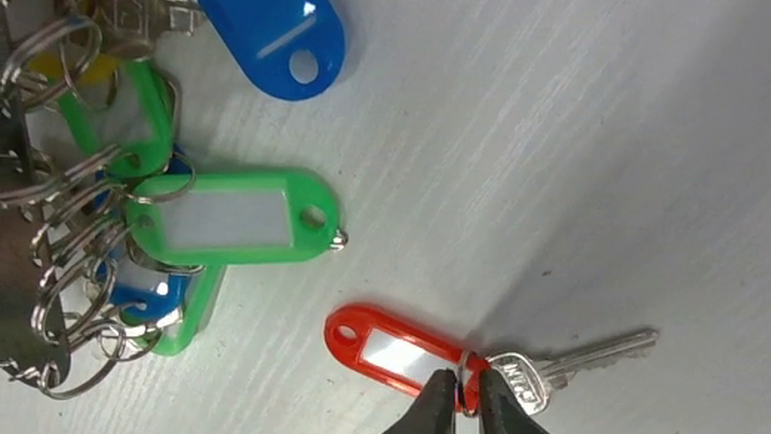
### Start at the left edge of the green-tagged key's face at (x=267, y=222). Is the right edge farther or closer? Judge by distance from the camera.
Closer

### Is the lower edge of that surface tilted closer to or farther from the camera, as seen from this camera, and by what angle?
22 degrees farther

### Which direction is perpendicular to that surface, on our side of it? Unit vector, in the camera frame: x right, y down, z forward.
(-0.10, 0.34, -0.93)

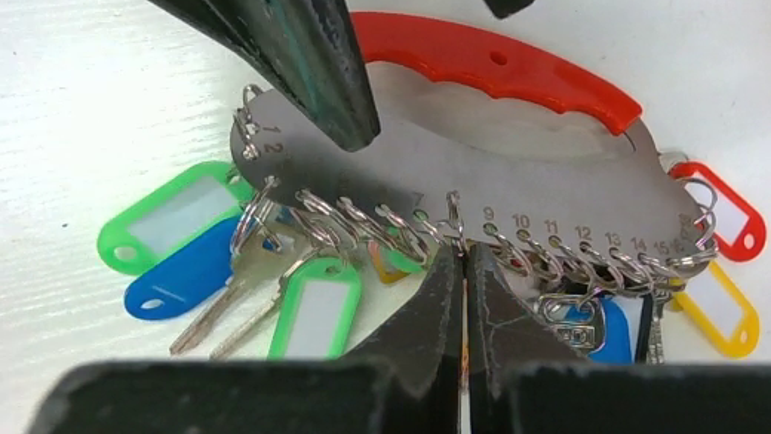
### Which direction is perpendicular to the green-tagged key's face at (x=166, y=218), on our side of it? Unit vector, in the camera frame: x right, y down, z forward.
(0.05, -0.07, -1.00)

